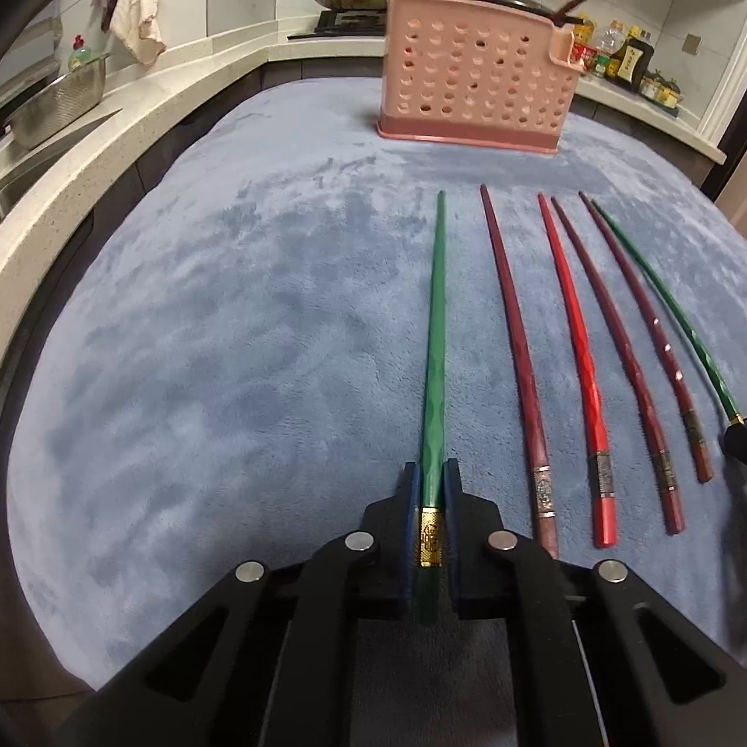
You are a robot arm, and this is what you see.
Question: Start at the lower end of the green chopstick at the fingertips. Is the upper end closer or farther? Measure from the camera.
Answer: farther

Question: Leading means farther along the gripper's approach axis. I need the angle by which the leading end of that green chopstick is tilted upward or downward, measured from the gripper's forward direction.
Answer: 42° upward

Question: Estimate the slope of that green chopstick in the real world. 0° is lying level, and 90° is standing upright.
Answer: 3°

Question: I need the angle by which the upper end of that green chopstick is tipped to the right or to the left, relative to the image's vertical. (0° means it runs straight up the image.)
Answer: 2° to the right

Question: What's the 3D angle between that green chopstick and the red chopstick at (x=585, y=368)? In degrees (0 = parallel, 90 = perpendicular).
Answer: 3°

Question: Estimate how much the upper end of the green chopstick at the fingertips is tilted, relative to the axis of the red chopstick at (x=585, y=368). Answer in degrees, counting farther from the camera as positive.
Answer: 2

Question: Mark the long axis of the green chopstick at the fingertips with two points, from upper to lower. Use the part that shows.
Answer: (x=440, y=190) and (x=427, y=623)

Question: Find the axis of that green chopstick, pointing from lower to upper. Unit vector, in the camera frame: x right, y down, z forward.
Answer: x=0.12, y=-0.83, z=0.54

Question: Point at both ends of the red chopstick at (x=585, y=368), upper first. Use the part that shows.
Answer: (x=538, y=193) and (x=606, y=547)

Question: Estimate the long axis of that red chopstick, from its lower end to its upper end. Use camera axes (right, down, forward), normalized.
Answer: x=0.14, y=-0.85, z=0.51

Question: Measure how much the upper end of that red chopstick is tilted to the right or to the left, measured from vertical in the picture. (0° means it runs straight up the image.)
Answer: 11° to the left

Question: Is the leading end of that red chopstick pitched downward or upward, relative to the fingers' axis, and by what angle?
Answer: 44° upward

